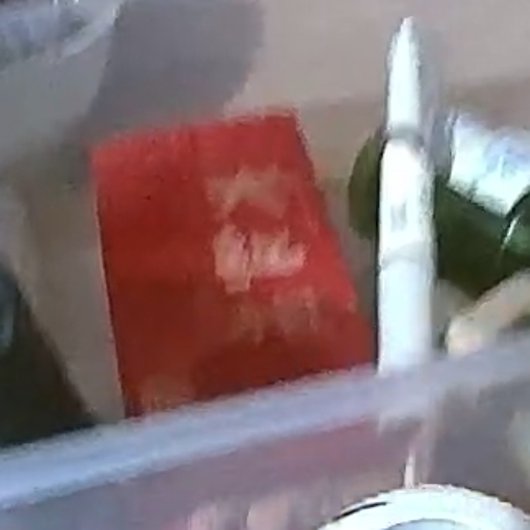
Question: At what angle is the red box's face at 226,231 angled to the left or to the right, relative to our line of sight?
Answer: Left by 8°.

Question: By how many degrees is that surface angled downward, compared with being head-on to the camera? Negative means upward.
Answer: -41

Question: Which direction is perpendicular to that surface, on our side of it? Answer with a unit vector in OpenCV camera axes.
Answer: x=-0.07, y=-0.63, z=-0.78

